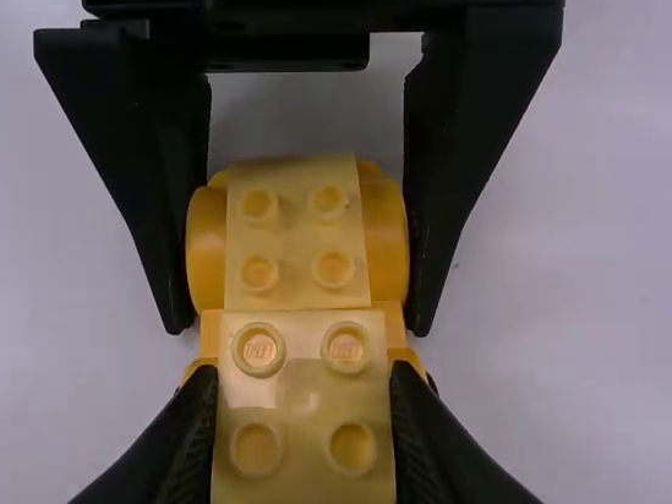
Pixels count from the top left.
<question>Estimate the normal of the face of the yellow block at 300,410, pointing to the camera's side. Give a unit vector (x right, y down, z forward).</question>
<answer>[0.04, -0.35, -0.94]</answer>
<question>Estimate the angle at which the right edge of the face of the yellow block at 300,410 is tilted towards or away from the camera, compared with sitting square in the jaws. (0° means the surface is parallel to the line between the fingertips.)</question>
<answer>0°.</answer>
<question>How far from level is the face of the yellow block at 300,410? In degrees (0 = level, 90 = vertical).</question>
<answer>2°.</answer>
